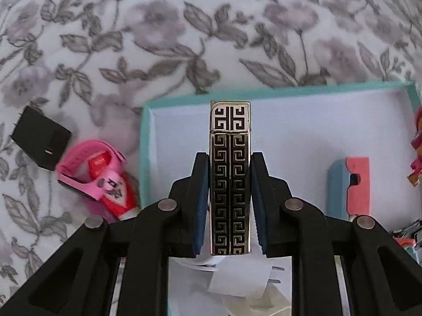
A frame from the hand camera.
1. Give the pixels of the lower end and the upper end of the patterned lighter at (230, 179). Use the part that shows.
(228, 256) and (232, 101)
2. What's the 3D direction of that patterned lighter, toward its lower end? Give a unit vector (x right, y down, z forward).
[-0.03, 1.00, 0.03]
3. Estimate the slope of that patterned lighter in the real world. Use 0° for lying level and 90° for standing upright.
9°
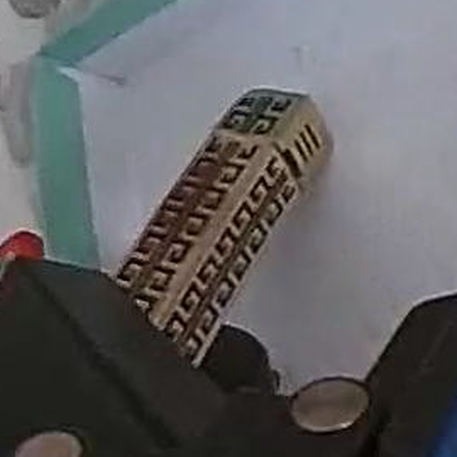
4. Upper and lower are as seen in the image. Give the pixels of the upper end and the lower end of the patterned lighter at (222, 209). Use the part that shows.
(300, 89) and (149, 331)
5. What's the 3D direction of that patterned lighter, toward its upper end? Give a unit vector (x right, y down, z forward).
[0.52, -0.78, 0.36]
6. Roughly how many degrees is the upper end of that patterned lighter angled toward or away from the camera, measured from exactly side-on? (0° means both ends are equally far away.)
away from the camera by 22°
